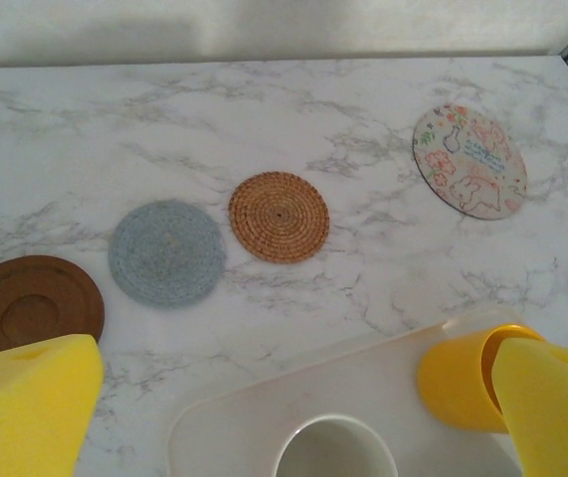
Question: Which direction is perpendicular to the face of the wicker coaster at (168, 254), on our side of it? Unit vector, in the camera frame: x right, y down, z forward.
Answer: [0.23, -0.40, -0.89]

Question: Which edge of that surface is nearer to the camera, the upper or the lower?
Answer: Lower

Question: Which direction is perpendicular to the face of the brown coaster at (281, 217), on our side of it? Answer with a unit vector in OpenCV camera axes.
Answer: [0.22, -0.40, -0.89]

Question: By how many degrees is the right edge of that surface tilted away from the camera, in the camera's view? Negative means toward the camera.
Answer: 14

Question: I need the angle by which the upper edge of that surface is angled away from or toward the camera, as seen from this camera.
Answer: Away by 27°

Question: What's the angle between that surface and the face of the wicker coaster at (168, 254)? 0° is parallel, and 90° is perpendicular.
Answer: 0°

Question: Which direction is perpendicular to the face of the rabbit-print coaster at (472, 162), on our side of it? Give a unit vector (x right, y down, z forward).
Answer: [0.23, -0.40, -0.89]

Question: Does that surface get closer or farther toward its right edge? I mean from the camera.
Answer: Farther

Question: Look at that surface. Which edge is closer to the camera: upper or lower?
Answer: Lower

